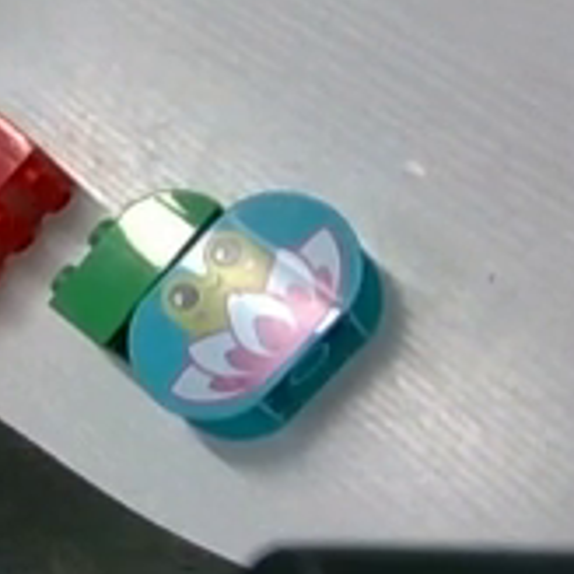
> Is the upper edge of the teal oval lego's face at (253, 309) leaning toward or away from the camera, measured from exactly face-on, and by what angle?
away from the camera by 13 degrees
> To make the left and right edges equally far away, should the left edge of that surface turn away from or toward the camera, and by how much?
turn it toward the camera by 13 degrees
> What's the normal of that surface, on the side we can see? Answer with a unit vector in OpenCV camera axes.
(-0.20, -0.24, -0.95)
